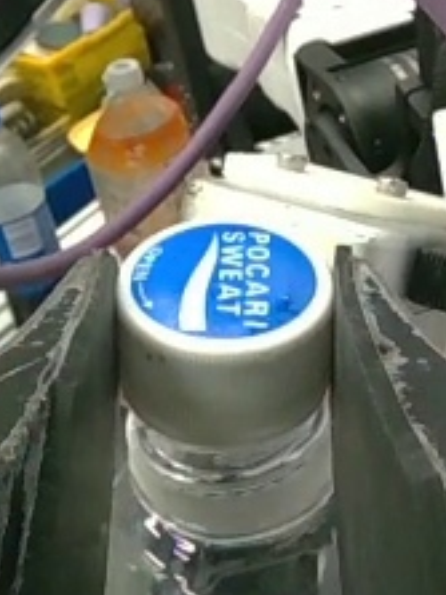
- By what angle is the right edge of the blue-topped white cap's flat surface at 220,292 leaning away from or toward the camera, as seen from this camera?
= 0 degrees.
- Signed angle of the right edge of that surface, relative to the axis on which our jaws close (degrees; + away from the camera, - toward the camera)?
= 0
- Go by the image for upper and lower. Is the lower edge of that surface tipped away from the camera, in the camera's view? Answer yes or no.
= No.
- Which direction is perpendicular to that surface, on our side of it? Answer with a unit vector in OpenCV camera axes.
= (0.00, -0.69, -0.73)
